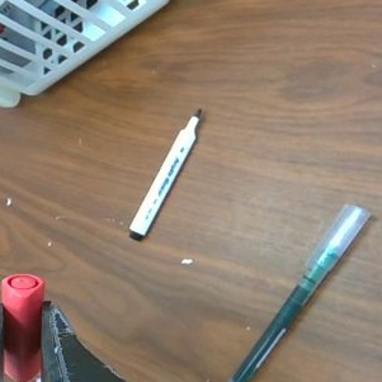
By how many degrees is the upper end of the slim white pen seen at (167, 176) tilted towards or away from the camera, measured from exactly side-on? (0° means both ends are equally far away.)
away from the camera by 4°
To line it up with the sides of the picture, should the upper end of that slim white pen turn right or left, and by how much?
turn it left by 28°
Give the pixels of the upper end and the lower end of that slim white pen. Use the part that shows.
(201, 110) and (134, 238)
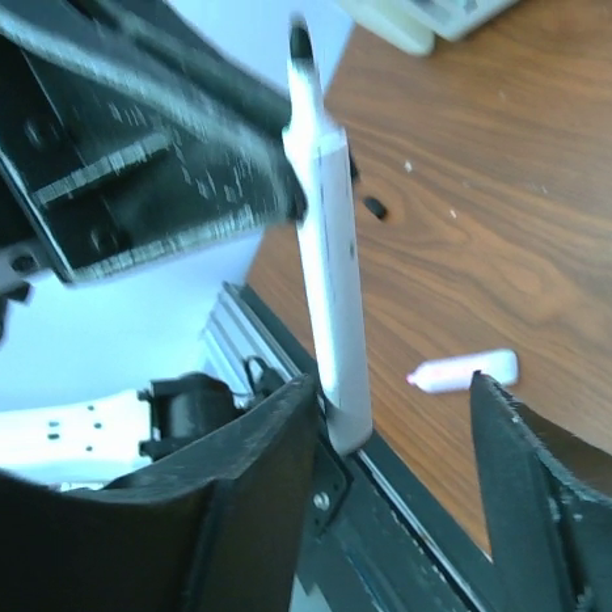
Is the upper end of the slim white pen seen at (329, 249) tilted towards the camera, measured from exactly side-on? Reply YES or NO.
YES
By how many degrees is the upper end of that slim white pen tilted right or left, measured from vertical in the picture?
left by 7°
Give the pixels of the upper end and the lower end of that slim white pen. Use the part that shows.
(299, 21) and (355, 452)
